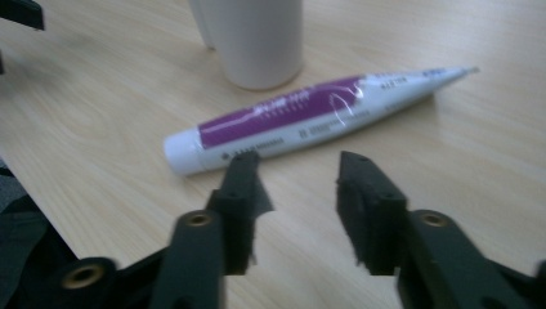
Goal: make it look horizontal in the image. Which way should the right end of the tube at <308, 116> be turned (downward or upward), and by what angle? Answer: Turn it 16 deg down
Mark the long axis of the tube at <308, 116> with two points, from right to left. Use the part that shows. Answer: <476, 67> and <166, 158>
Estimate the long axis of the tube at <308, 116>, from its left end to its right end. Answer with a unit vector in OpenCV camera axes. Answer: x=0.96, y=-0.29, z=0.05
